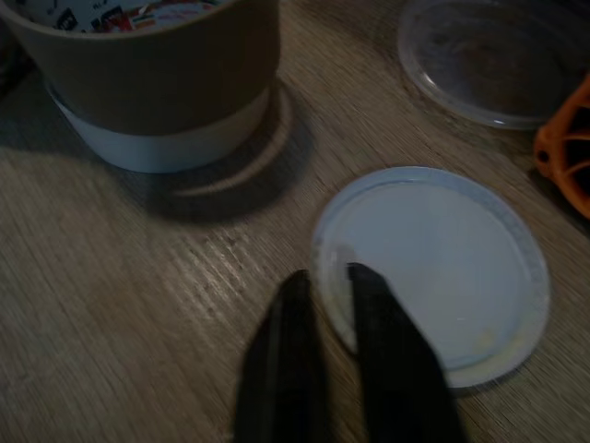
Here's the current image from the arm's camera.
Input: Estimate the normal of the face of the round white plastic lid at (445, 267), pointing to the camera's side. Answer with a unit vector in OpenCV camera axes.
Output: (-0.01, -0.48, -0.88)
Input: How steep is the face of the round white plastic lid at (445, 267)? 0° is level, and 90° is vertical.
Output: 5°.
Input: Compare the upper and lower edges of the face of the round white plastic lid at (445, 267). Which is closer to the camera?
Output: Lower.
